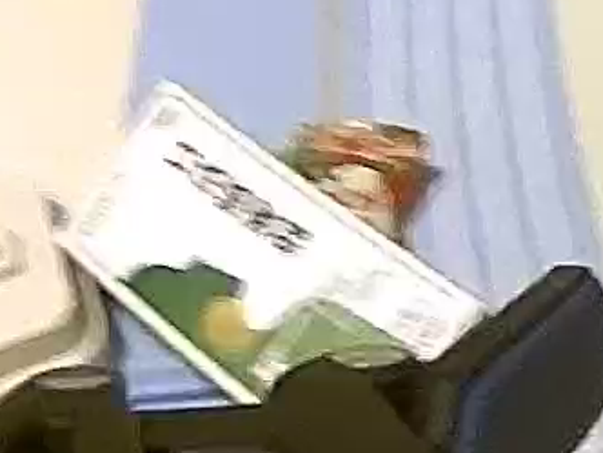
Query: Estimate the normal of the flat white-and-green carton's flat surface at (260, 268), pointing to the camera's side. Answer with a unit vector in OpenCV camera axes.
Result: (-0.37, -0.33, -0.87)
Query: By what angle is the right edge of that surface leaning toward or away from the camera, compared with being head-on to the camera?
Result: 25° toward the camera
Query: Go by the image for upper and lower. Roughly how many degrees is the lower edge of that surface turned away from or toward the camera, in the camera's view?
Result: 19° toward the camera
